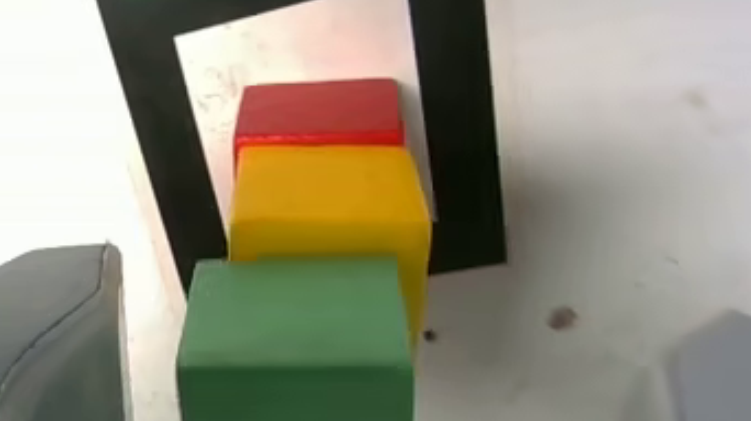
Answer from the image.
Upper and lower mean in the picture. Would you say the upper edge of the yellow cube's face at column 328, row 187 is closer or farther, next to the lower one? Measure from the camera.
Farther.
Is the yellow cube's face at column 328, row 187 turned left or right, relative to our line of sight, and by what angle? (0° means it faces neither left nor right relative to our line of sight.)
1° right.
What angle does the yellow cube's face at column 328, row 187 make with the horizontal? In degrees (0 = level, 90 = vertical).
87°.
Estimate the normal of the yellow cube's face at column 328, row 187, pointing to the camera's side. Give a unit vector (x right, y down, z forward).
(0.04, -0.88, -0.46)
